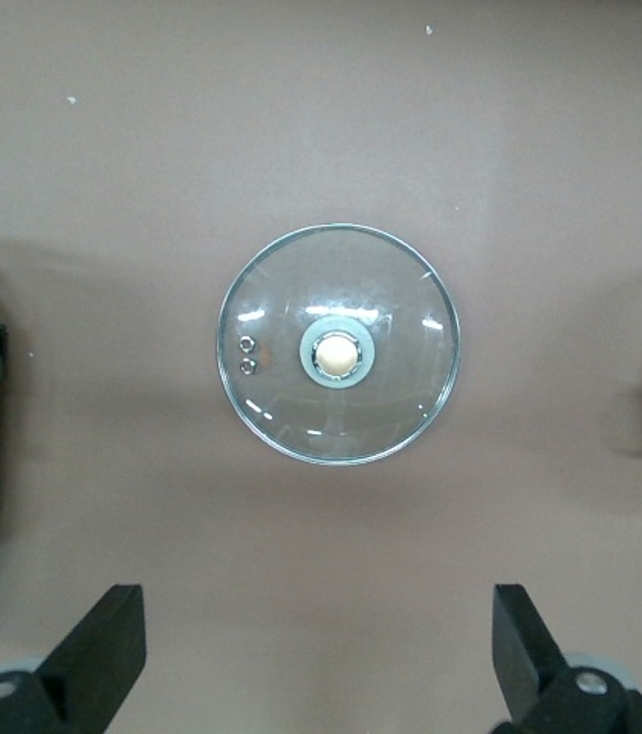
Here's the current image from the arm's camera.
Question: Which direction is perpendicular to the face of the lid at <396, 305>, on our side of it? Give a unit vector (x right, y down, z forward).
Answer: [-0.04, 0.14, -0.99]

